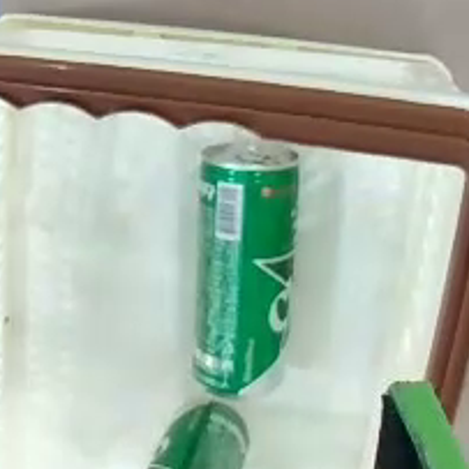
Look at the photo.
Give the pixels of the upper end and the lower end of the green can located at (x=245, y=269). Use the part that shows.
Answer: (x=255, y=141) and (x=234, y=397)
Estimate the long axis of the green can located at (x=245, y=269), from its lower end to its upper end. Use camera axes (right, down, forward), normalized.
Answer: x=0.07, y=-0.94, z=-0.33
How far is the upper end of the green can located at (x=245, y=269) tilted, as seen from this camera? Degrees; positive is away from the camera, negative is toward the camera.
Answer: -22
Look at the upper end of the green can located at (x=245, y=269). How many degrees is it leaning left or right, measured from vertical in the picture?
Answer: Right by 5 degrees.
